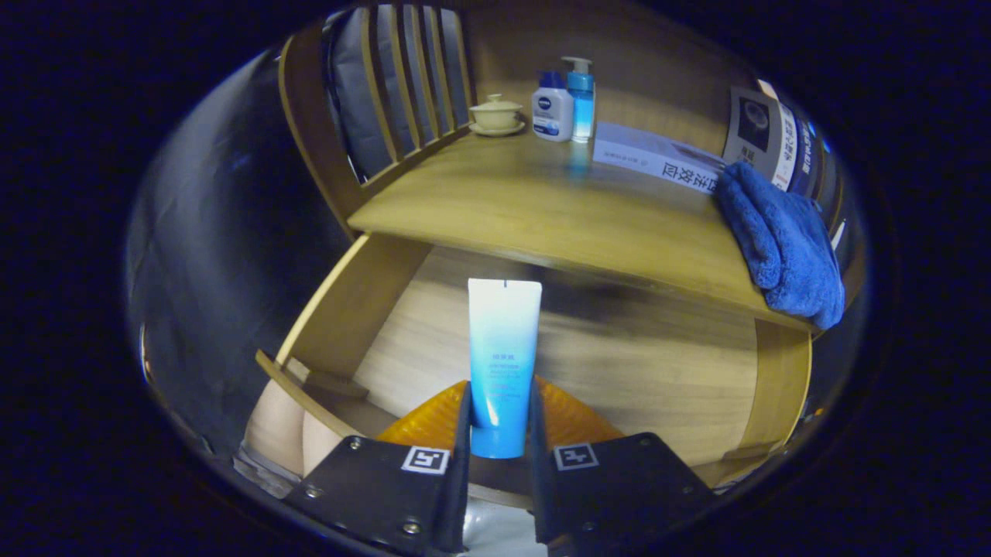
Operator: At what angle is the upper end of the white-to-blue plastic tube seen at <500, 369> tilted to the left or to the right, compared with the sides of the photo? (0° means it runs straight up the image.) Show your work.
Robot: Ends: upper <504, 279>; lower <496, 458>
Result: 2° right
